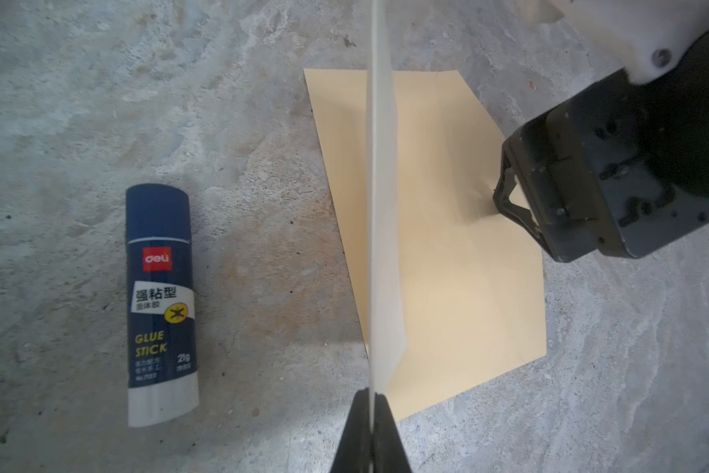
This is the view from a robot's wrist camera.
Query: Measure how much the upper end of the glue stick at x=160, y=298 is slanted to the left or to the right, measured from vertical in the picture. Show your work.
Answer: Ends: upper x=156, y=184; lower x=165, y=420
Result: 2 degrees to the left
